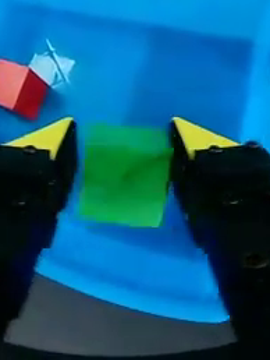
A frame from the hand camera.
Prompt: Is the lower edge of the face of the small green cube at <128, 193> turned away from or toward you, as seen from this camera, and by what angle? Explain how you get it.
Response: Normal (right, down, forward): (-0.11, 0.53, -0.84)
Result: Away by 35°.

